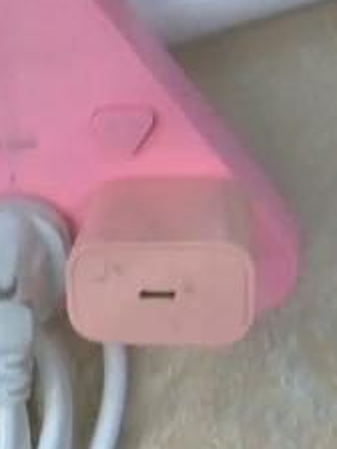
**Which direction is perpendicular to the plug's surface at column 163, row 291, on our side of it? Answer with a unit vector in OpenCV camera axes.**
[-0.01, 0.24, -0.97]

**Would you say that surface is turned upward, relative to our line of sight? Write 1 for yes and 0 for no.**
0

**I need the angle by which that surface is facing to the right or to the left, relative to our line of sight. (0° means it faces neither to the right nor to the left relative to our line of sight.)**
1 degree left

